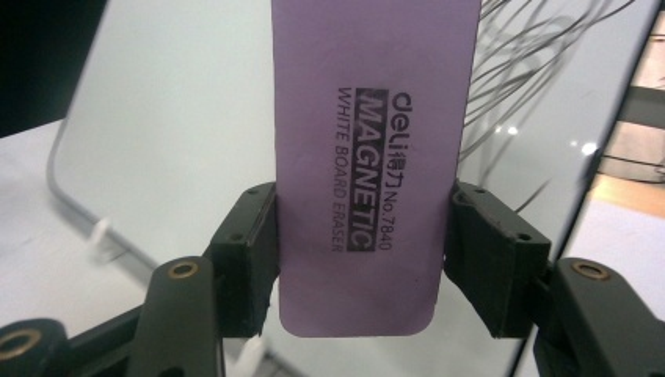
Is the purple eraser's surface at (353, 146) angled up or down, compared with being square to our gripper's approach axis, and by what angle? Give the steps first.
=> Normal (right, down, forward): (-0.03, 0.29, -0.96)
Fingers: (-0.01, -0.31, 0.95)
Result: up by 1 deg
